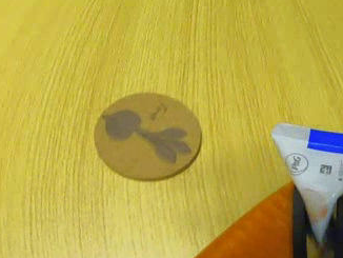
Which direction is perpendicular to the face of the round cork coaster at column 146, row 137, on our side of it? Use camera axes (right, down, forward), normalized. x=-0.07, y=-0.50, z=-0.86
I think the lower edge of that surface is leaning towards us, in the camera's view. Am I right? yep
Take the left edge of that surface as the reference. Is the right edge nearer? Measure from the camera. yep
